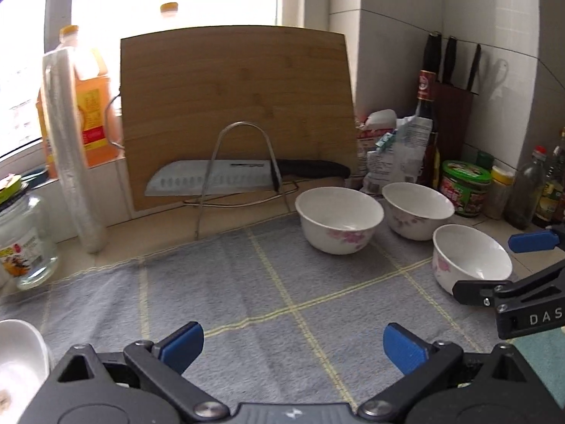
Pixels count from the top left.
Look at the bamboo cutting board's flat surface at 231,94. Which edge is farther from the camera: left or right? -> the right edge
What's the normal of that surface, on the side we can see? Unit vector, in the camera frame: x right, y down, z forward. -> x=0.38, y=0.15, z=-0.91
